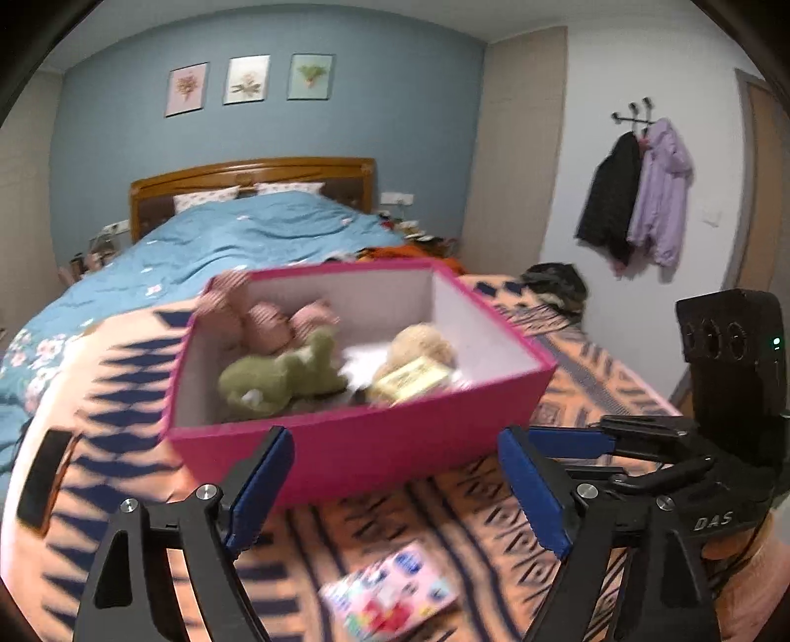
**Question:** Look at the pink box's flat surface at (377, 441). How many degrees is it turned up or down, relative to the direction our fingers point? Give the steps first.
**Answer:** Normal (right, down, forward): (0.35, 0.50, -0.79)
Fingers: (0.00, -0.18, 0.98)
Result: Down by 21°.

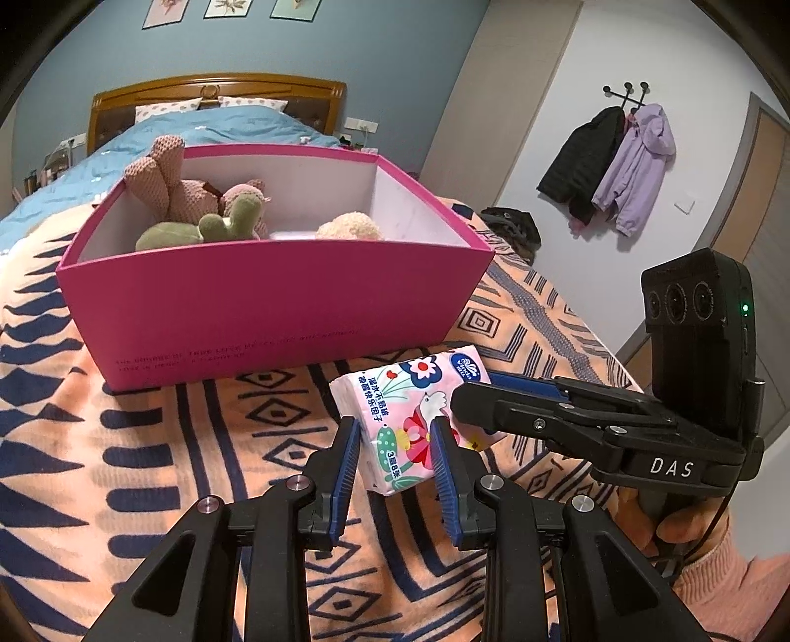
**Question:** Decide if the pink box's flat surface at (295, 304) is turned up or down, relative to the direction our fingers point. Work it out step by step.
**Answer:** Normal (right, down, forward): (0.41, 0.70, -0.59)
Fingers: (0.00, -0.18, 0.98)
Result: Down.

